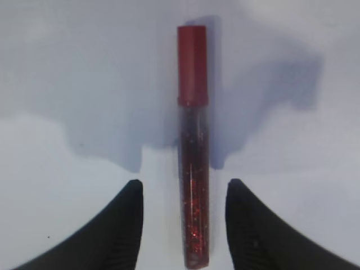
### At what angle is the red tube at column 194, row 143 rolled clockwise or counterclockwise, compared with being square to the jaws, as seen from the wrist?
2° counterclockwise.

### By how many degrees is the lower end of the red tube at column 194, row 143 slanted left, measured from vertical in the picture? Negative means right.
-1

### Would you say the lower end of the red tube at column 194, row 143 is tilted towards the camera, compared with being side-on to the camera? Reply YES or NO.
NO

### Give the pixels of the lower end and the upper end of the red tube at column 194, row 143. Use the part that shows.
column 196, row 269 and column 192, row 26

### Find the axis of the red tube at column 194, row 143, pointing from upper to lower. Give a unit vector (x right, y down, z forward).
x=0.03, y=0.92, z=0.39

